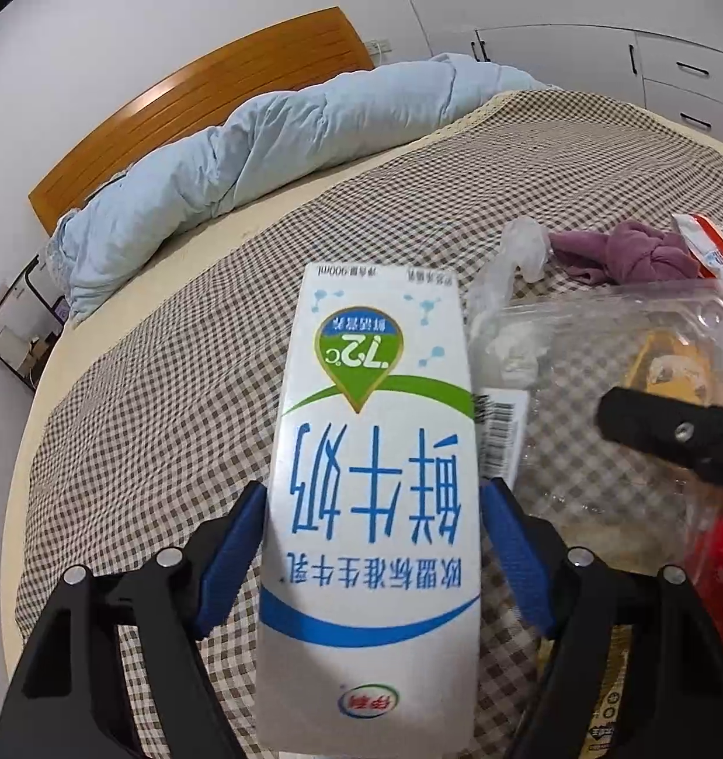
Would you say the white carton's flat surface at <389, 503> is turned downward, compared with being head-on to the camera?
no

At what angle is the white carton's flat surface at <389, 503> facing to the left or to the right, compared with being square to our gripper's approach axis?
0°

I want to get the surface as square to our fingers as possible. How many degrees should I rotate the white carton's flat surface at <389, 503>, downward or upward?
turn it down by 44°

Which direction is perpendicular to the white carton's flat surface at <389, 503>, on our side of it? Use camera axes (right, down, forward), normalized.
(-0.02, -0.51, -0.86)

